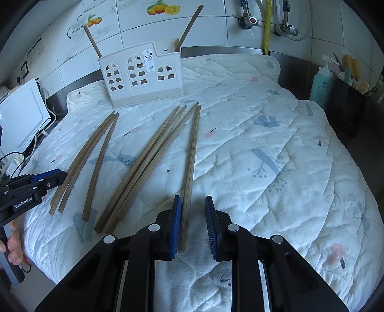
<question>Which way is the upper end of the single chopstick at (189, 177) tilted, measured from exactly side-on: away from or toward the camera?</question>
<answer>Away from the camera</answer>
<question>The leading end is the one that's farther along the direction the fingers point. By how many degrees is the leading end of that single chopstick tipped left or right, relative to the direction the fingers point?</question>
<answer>5° right</answer>
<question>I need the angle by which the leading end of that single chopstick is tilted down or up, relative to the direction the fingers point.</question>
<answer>32° up</answer>
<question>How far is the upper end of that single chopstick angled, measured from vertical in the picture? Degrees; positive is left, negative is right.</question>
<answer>-6</answer>
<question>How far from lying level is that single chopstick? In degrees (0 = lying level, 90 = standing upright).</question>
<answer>0°</answer>
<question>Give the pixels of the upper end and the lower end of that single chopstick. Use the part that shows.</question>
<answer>(197, 102) and (181, 252)</answer>
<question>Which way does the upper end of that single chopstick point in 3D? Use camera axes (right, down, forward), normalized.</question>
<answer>[0.08, -0.70, 0.71]</answer>
